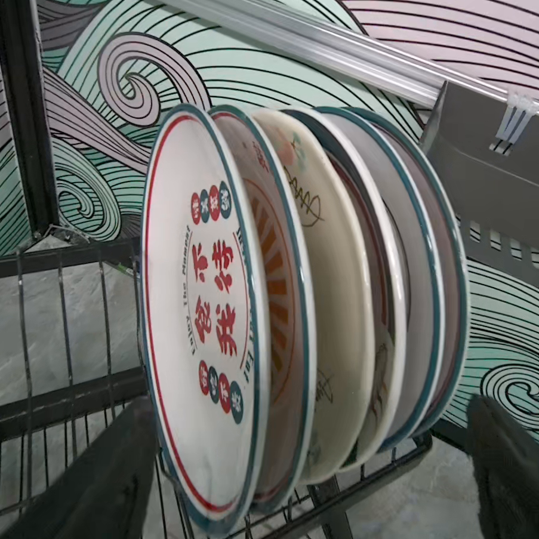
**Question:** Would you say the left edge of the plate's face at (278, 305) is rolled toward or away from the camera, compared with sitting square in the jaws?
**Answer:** away from the camera

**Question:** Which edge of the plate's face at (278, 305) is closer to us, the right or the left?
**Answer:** the right edge

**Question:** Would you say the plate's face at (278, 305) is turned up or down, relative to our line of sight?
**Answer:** down

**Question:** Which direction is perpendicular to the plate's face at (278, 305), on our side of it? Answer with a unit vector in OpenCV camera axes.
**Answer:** [-0.83, 0.10, -0.54]

